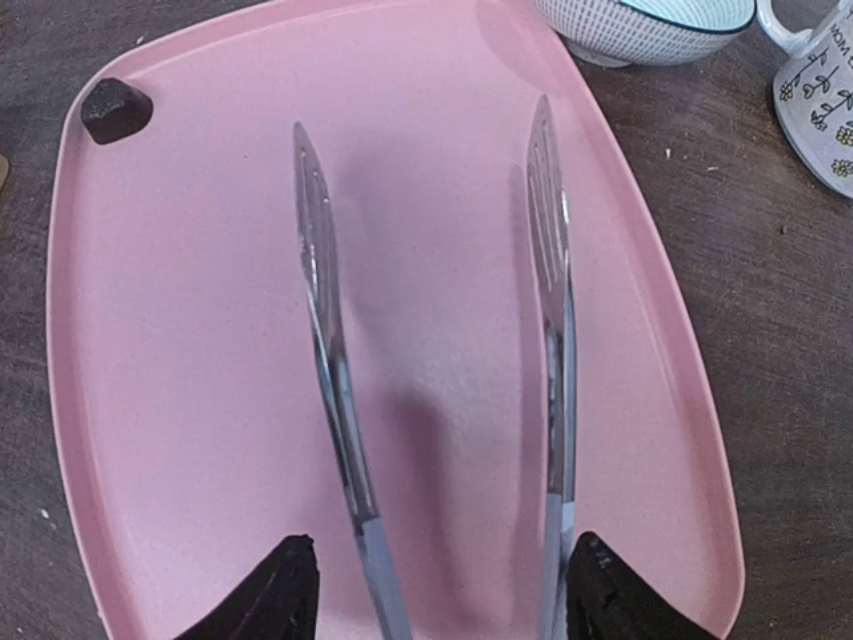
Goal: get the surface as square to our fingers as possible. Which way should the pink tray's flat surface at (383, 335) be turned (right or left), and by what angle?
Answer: turn it left by 4 deg
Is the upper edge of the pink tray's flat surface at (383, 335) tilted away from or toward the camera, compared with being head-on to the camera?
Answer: away from the camera
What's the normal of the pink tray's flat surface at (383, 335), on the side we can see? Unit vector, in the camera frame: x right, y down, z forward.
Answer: (0.02, -0.21, -0.98)
